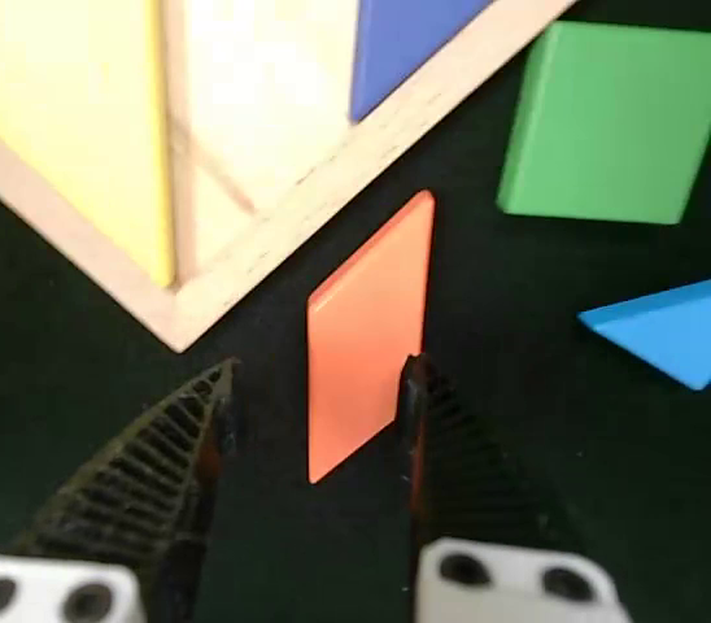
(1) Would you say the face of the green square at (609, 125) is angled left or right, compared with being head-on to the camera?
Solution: Right
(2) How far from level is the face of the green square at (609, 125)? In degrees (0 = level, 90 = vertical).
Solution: 1°
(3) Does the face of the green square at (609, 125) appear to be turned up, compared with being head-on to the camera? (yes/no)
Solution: No
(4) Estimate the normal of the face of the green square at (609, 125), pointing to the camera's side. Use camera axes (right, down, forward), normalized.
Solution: [0.11, 0.40, -0.91]
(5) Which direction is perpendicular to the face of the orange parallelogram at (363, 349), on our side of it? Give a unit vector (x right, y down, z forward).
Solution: [0.16, 0.45, -0.88]
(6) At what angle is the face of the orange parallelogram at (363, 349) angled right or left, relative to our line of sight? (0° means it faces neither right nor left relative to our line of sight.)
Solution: 11° right
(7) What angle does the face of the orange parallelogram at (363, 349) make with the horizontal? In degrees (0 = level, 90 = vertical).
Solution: 3°
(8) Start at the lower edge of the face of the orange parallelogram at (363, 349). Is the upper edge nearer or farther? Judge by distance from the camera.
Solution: Nearer
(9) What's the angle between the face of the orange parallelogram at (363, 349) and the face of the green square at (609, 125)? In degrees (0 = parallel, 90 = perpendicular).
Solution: 4°
